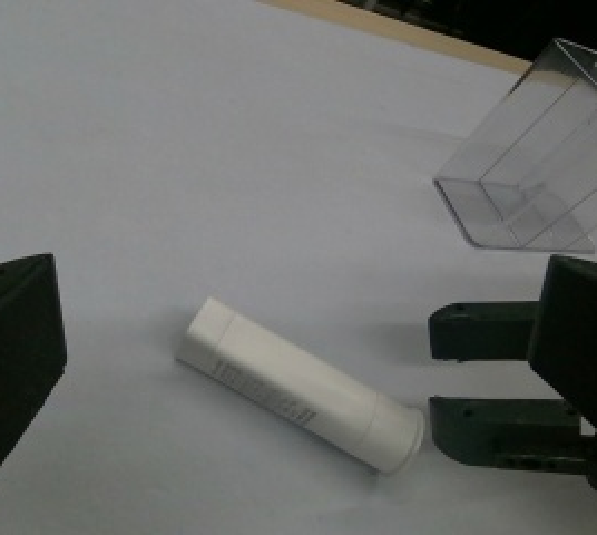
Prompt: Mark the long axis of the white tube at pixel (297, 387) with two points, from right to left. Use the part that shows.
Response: (415, 453) and (189, 326)

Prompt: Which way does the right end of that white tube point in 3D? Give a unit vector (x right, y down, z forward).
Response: [0.87, 0.48, 0.02]

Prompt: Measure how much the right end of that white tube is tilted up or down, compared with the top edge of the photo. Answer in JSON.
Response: {"direction": "down", "degrees": 29}

